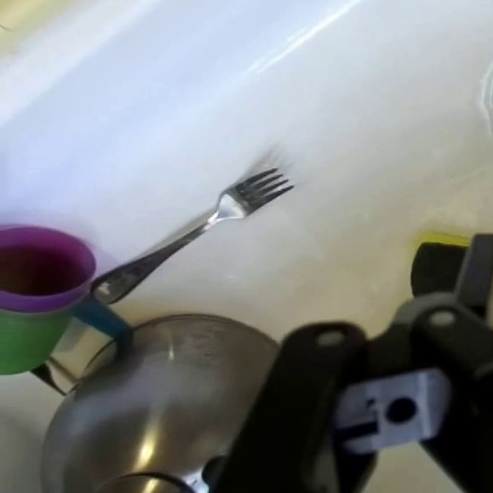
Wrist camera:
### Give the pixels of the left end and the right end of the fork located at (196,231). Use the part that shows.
(95,297) and (283,173)

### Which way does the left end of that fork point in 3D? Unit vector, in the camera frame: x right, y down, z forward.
[-0.71, 0.51, 0.49]

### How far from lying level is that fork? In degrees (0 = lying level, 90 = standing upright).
0 degrees

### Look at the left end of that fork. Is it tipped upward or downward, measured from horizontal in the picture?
Down

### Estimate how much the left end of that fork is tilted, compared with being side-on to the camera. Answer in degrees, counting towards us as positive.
-32

